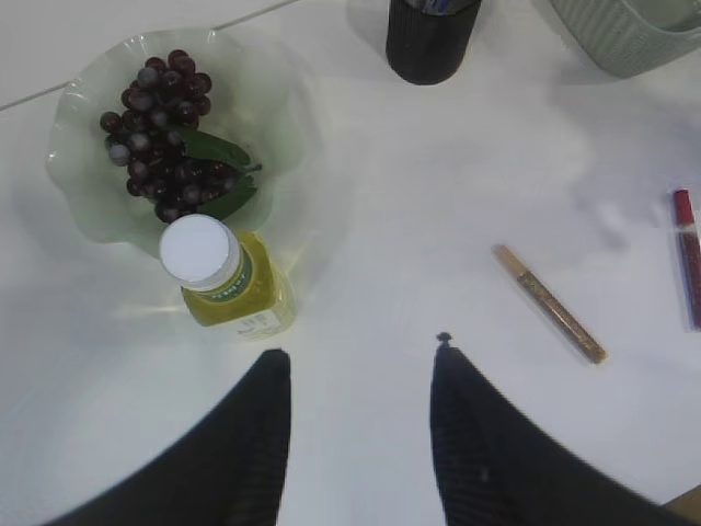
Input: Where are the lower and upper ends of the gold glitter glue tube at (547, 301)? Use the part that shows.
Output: (601, 361) and (496, 246)
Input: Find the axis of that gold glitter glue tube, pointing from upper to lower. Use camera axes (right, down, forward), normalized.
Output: x=0.62, y=0.76, z=-0.19
